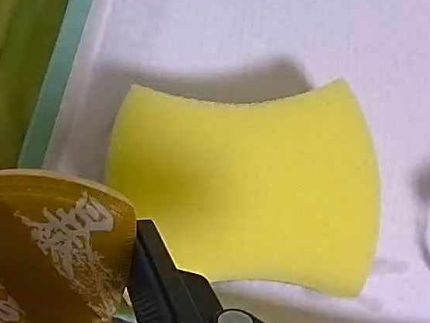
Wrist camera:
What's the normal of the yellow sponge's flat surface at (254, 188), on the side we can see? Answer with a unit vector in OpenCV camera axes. [0.09, -0.22, -0.97]
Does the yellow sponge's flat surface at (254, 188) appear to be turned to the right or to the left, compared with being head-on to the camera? Right.
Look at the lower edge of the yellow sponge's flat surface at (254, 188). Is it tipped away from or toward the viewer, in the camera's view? Toward.
